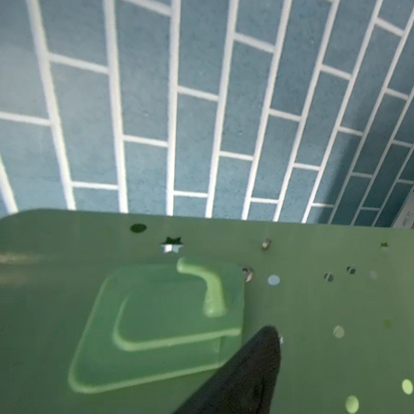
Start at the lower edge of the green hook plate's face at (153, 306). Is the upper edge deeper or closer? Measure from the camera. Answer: deeper
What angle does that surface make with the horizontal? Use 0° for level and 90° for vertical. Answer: 89 degrees
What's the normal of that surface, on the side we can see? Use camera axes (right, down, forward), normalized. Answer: x=0.05, y=-0.72, z=-0.69
